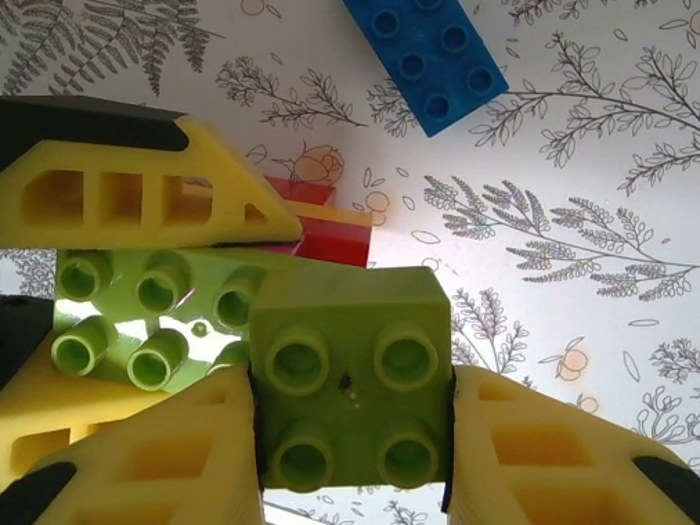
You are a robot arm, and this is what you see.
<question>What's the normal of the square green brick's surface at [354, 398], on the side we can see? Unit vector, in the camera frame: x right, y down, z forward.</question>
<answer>x=-0.02, y=0.23, z=-0.97</answer>
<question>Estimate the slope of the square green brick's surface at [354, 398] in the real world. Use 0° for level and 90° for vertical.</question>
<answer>6°</answer>
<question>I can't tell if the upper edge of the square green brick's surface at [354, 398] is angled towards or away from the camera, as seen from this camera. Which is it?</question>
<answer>towards the camera</answer>
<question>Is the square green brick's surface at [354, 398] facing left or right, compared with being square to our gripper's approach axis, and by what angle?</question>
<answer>2° left</answer>
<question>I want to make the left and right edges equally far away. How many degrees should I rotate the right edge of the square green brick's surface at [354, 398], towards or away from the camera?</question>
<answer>turn it 1° away from the camera</answer>
